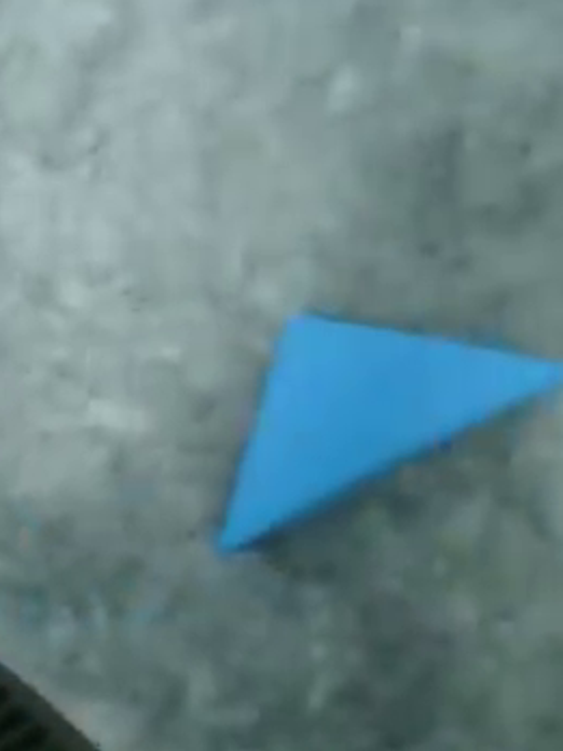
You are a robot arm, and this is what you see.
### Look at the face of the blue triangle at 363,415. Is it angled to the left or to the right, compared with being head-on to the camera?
To the right

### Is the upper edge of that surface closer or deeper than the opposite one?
Deeper

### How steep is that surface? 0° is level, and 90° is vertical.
1°

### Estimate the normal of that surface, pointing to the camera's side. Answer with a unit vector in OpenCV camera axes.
[0.16, -0.20, -0.97]

